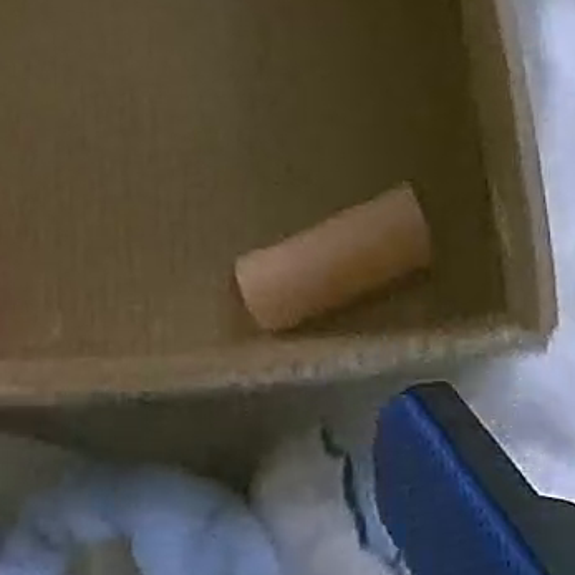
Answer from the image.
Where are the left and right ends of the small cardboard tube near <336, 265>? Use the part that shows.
<243, 307> and <429, 221>
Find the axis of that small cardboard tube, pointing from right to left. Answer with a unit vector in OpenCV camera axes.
(-0.90, 0.39, 0.18)
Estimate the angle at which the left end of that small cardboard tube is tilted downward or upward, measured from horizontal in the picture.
25 degrees downward
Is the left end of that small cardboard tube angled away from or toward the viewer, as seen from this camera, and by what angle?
8 degrees away from the viewer
